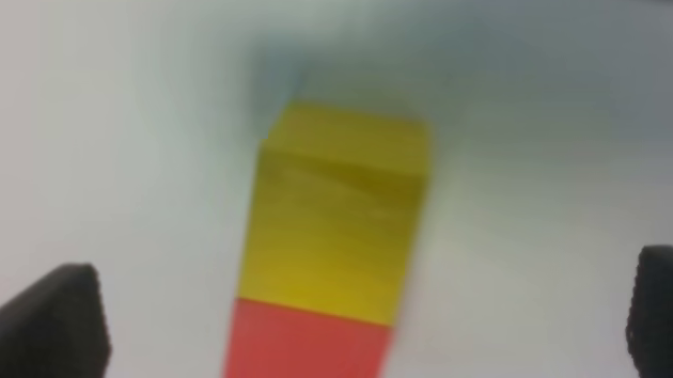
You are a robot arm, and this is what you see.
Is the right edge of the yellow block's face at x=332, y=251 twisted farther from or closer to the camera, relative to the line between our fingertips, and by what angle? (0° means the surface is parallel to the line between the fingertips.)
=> 7° closer to the camera
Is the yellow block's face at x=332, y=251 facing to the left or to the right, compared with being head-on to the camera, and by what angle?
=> 6° to the left
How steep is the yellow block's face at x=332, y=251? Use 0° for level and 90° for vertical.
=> 3°
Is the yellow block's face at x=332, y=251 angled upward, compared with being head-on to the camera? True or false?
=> false
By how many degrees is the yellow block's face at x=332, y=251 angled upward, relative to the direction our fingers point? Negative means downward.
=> 7
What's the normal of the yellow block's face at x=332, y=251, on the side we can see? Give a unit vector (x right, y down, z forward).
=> (-0.09, 0.36, -0.93)
